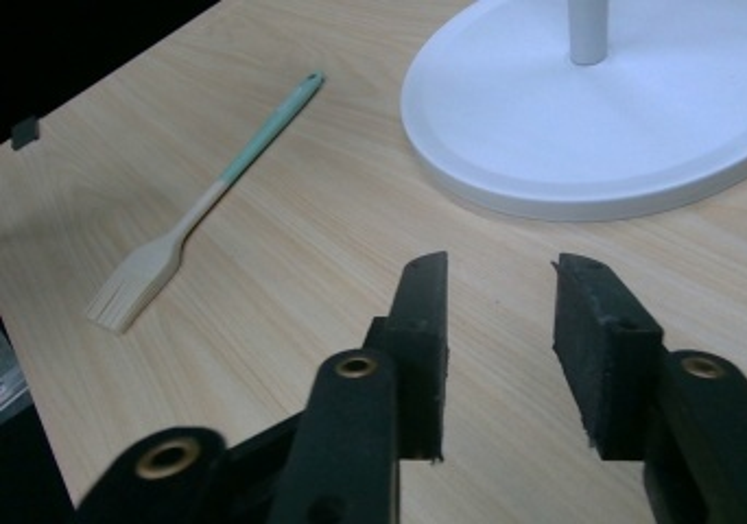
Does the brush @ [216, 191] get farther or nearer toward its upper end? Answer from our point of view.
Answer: Farther.
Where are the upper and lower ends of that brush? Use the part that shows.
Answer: [320, 73] and [100, 325]
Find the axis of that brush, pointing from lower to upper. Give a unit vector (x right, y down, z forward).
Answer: x=0.48, y=-0.80, z=0.37
